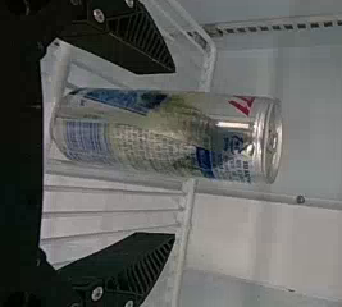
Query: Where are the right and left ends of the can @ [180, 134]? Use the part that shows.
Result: [282, 143] and [51, 124]
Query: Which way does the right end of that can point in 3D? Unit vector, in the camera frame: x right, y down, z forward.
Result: (0.88, 0.09, -0.48)
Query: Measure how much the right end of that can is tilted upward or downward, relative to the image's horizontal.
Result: downward by 5 degrees
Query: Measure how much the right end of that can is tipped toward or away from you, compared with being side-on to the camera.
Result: toward me by 31 degrees
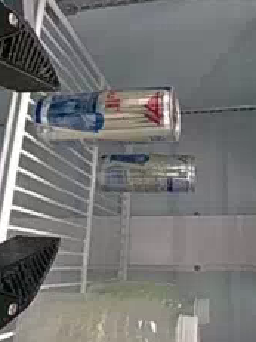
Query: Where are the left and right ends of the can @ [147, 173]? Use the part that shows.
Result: [98, 170] and [194, 177]
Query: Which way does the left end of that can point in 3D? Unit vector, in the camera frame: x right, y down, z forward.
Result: (-0.99, -0.07, 0.16)
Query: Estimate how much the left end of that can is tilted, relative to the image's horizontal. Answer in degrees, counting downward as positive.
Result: -4
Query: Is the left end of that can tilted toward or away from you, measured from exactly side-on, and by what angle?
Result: away from me by 6 degrees
